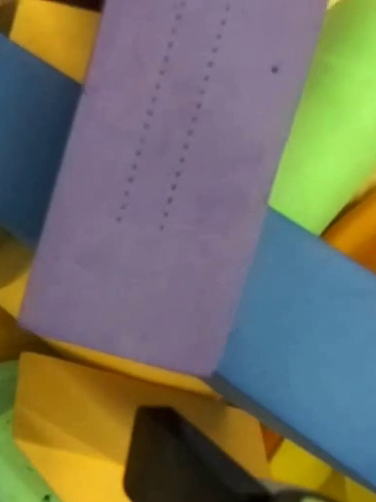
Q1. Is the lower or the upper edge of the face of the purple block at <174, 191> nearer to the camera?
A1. The lower edge.

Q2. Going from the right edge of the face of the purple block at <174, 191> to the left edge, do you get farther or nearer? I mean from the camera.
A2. Nearer.

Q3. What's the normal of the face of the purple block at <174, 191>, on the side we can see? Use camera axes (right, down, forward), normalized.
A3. [0.19, -0.09, -0.98]

